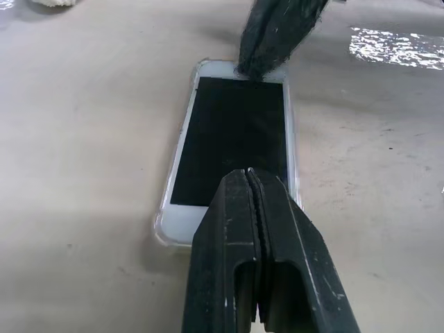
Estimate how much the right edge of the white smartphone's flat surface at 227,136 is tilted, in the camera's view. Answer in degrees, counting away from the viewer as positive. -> 2
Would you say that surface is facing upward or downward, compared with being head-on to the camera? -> up
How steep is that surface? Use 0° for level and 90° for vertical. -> 1 degree
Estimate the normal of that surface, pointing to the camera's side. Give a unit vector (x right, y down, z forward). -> [0.01, -0.56, -0.83]
